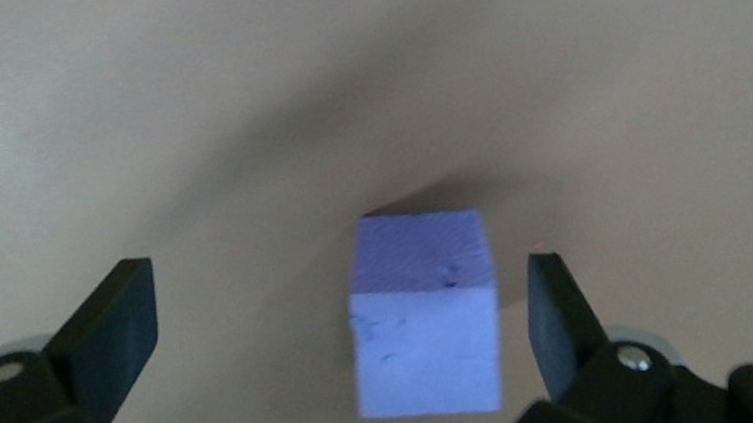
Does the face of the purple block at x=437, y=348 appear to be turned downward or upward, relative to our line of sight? down
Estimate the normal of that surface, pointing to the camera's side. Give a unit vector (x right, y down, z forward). (-0.02, 0.49, -0.87)
